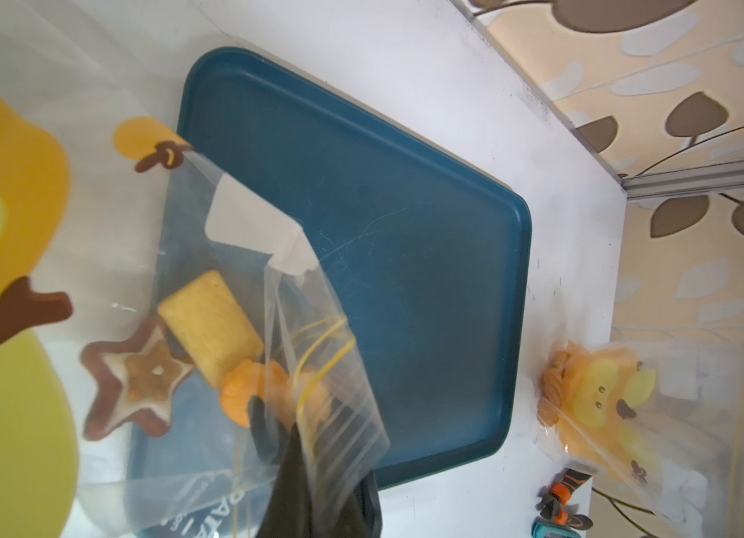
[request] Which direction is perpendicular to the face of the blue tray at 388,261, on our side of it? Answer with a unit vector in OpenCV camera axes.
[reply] x=0.66, y=0.04, z=-0.75
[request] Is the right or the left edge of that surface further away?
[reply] Right.
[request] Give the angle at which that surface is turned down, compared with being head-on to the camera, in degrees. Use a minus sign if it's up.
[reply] 2
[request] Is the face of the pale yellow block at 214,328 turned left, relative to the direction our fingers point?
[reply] No.
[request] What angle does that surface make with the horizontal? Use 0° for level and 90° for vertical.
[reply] 23 deg.
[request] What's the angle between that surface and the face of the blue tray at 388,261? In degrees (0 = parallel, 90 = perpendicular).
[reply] 23 deg.
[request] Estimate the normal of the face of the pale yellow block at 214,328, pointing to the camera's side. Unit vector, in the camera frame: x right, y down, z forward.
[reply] x=0.37, y=-0.15, z=-0.92
